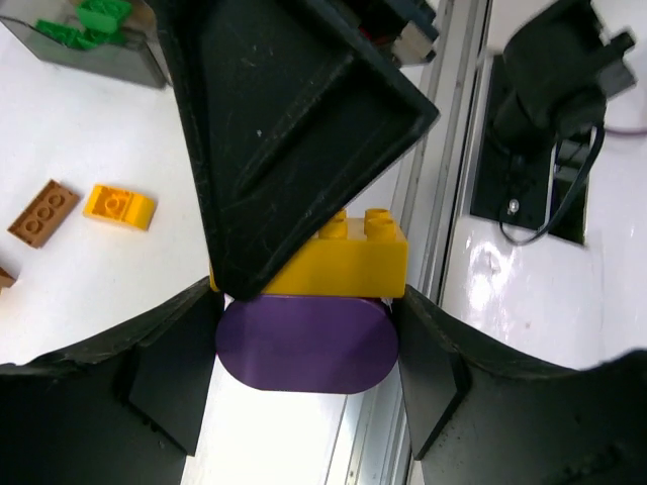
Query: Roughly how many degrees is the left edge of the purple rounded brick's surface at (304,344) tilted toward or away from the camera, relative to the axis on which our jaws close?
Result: 3° away
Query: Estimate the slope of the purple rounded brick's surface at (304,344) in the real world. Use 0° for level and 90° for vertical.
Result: 31°
